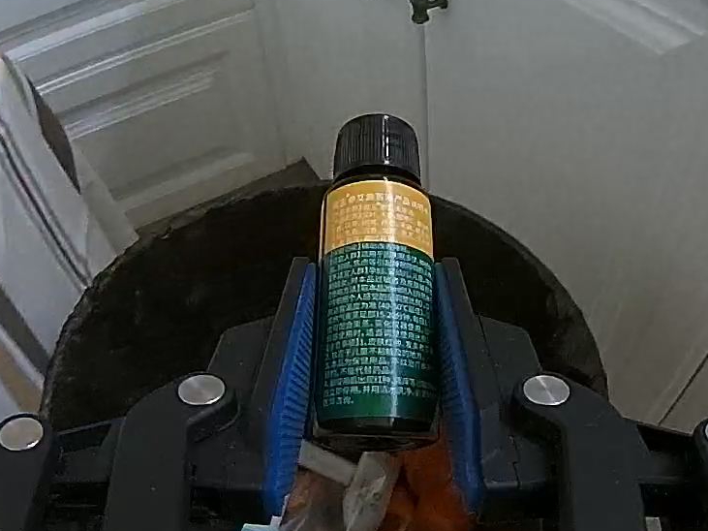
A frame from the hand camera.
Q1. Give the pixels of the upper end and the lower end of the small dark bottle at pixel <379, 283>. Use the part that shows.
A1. <379, 113> and <379, 451>

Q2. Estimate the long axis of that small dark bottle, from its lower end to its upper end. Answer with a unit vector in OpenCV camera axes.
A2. (0.02, -0.89, 0.46)

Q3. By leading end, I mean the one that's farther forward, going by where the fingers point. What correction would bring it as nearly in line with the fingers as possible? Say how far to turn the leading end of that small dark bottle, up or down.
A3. turn it 35 degrees down

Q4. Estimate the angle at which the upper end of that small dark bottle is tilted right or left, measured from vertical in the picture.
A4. 0 degrees

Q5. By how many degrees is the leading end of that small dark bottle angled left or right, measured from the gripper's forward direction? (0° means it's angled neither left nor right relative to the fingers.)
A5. 0 degrees

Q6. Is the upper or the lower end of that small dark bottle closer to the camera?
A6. lower

